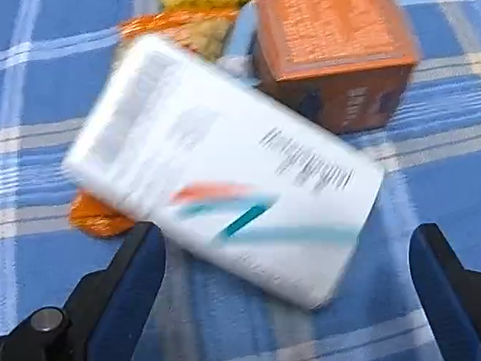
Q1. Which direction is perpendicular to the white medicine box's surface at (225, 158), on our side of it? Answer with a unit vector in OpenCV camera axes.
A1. (0.29, -0.31, -0.91)

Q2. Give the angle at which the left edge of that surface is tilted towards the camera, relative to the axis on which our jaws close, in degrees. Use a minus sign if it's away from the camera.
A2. 22

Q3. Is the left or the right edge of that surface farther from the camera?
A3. Right.

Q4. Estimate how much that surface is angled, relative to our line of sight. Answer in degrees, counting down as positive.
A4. -22

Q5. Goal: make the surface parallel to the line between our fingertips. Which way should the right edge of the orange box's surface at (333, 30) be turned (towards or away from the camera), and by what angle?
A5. Turn it 2 degrees towards the camera.

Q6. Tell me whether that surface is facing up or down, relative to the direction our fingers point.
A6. Up.

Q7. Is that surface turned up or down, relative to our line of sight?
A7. Up.

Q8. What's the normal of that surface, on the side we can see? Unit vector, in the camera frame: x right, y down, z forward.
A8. (-0.06, -0.37, -0.93)

